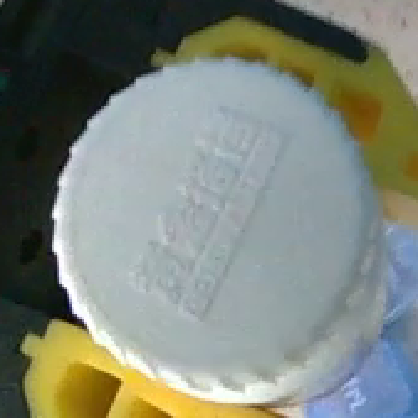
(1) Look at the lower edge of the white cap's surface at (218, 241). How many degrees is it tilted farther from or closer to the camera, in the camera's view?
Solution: Closer by 4 degrees.
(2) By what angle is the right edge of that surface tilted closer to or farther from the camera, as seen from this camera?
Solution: Closer by 7 degrees.
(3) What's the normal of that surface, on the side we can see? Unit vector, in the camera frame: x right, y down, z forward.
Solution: (-0.14, -0.09, -0.99)
